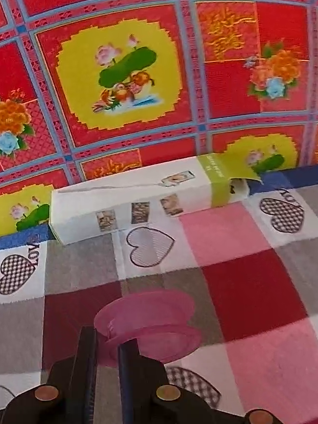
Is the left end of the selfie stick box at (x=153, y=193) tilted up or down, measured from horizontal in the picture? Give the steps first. Ends: left (x=49, y=222); right (x=257, y=170)
Result: Down
